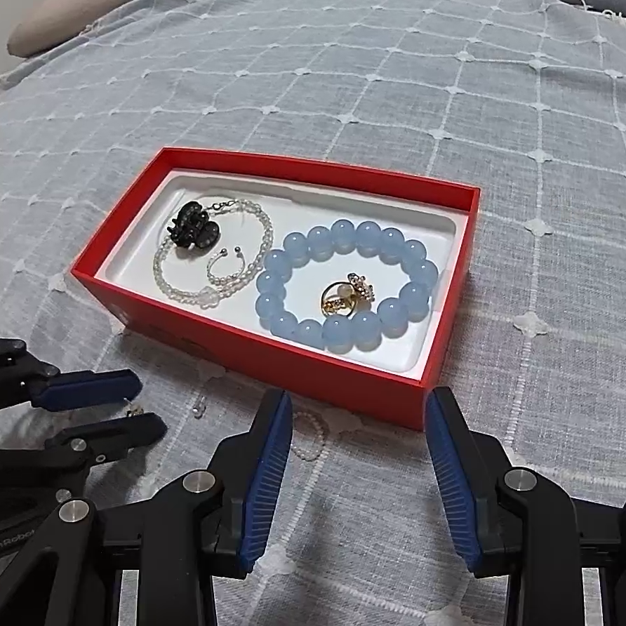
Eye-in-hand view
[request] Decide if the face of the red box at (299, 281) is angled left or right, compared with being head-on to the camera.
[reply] left
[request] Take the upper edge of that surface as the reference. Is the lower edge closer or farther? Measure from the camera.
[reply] closer
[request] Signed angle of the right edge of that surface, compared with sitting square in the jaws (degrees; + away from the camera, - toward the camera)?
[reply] -10
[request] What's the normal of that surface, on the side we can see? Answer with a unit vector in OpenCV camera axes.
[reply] x=-0.25, y=-0.48, z=-0.84
